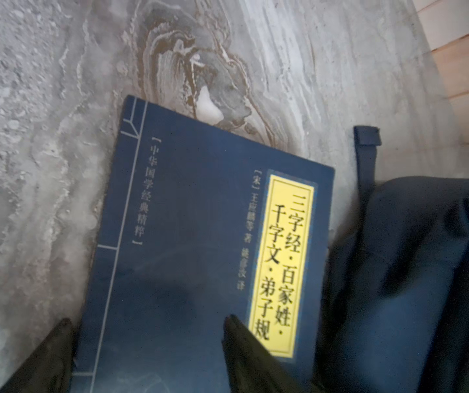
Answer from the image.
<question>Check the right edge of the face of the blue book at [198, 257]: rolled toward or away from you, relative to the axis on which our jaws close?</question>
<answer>Away from me</answer>
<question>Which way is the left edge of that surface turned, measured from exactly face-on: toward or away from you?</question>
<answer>Toward me</answer>
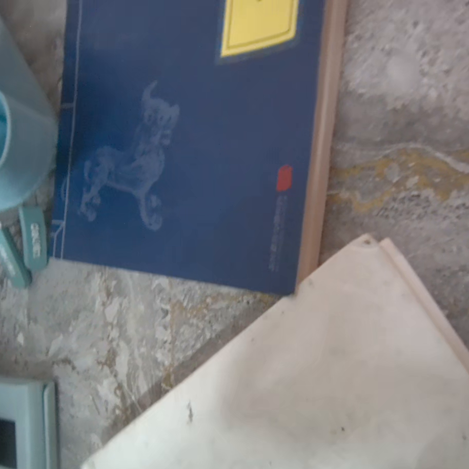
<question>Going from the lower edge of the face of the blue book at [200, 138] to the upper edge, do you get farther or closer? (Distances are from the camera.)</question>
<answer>Farther</answer>
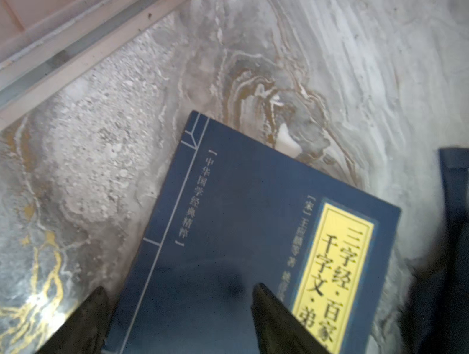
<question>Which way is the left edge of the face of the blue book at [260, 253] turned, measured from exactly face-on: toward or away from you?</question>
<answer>Toward me</answer>
